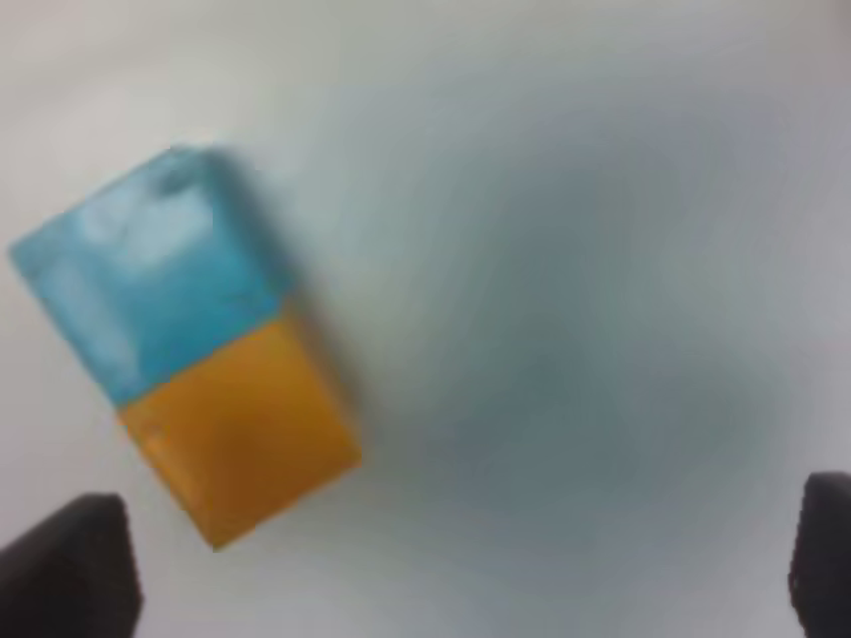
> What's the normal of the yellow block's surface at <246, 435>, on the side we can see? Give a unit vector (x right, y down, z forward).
[0.12, 0.16, -0.98]
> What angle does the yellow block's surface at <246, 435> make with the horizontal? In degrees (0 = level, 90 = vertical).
4 degrees
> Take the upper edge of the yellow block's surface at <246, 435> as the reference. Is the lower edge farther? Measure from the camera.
yes
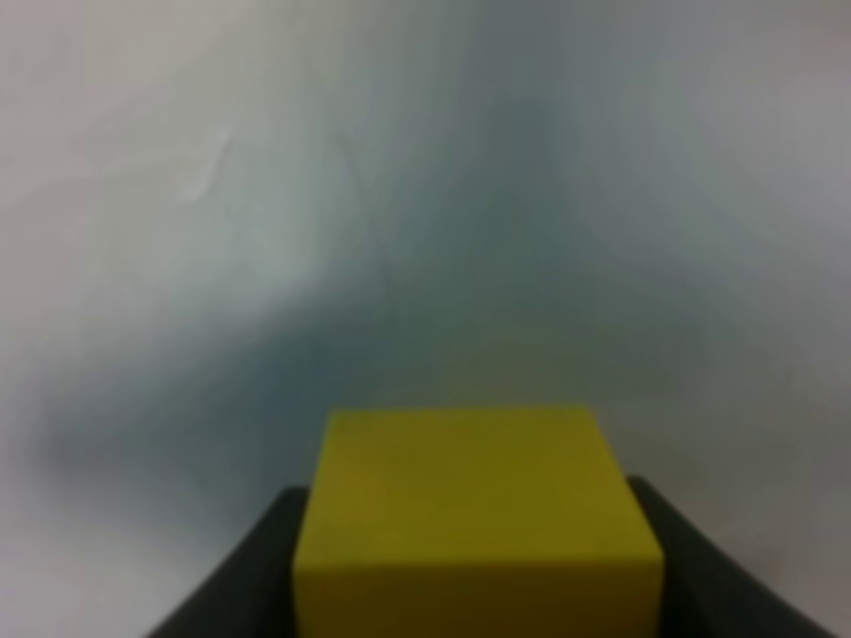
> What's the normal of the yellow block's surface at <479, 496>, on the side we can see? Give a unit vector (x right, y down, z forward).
[-0.01, -0.93, -0.37]
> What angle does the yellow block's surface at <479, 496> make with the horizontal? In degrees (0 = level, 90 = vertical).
79 degrees
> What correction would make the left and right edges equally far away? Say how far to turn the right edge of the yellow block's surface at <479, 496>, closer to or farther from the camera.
turn it closer to the camera by 2 degrees
